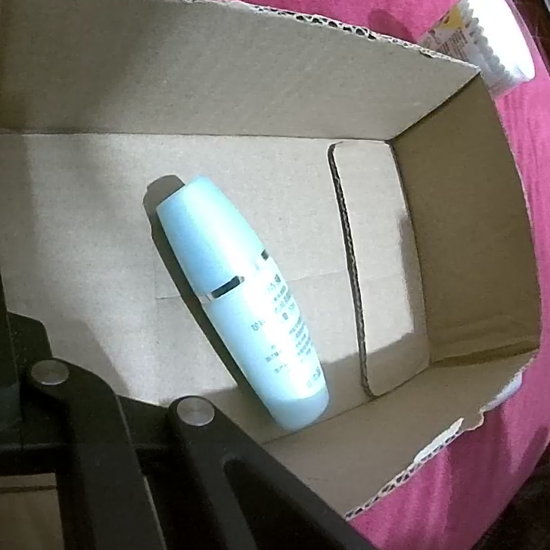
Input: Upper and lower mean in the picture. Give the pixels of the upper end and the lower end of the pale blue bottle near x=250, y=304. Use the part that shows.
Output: x=180, y=188 and x=308, y=425
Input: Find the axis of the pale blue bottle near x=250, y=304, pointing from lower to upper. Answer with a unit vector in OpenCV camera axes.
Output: (-0.51, -0.83, -0.20)
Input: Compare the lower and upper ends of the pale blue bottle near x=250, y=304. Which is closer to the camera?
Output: the upper end
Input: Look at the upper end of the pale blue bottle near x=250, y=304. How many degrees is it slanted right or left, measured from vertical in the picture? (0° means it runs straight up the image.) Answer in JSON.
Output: {"direction": "left", "degrees": 28}
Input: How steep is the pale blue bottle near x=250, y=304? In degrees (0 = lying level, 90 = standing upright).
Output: 1°
